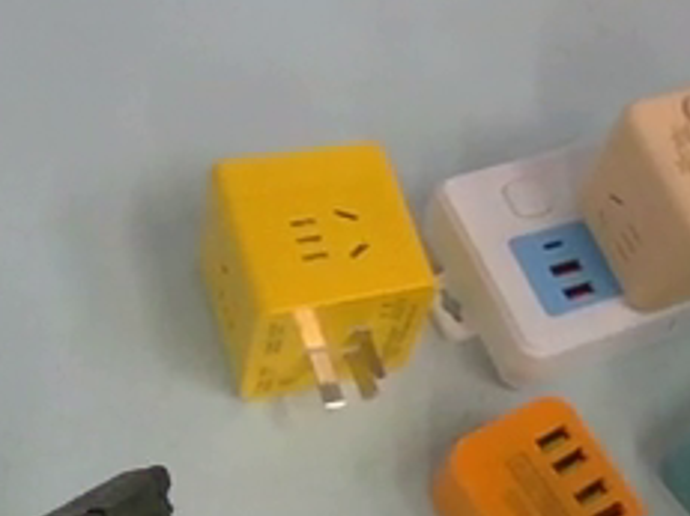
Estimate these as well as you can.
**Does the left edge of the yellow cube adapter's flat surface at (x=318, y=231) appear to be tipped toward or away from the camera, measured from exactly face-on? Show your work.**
Normal (right, down, forward): [0.16, -0.54, -0.83]
Result: Toward the camera

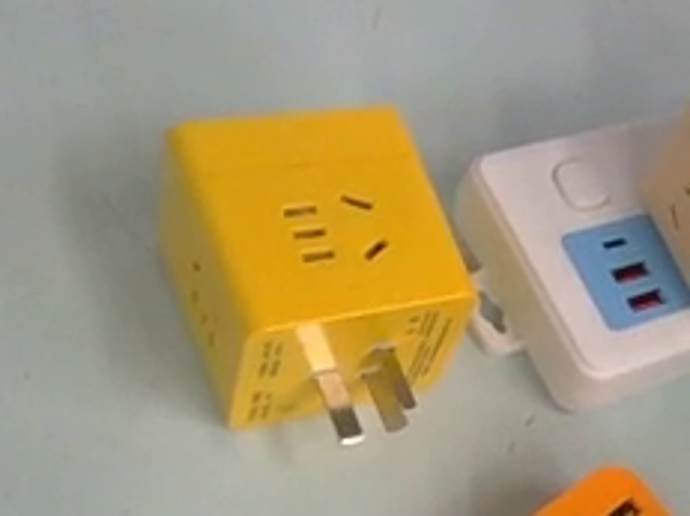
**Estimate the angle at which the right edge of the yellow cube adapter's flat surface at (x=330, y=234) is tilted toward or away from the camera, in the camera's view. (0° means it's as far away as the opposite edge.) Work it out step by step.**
Normal (right, down, forward): [0.16, -0.50, -0.85]
Result: Away from the camera by 10 degrees

